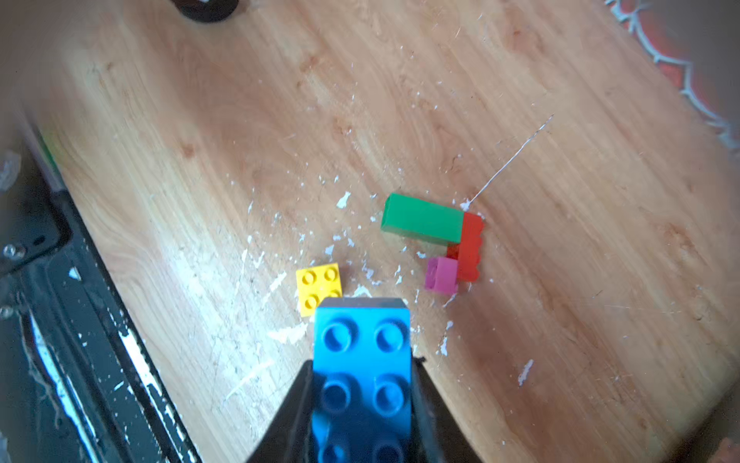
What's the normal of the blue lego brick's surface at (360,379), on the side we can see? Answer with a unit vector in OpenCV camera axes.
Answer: (0.01, -0.12, -0.99)
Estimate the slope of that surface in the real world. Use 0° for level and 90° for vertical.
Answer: 8°.
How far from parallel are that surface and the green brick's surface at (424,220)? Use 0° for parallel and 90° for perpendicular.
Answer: 8°.
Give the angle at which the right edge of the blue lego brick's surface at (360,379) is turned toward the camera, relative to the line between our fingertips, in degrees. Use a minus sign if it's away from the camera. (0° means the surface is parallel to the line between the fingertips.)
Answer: 0
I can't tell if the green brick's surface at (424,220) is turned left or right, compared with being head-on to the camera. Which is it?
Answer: Right.
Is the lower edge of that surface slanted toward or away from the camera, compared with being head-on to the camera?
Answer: Toward the camera.
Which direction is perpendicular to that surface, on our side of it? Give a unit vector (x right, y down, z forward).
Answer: (0.14, -0.19, -0.97)
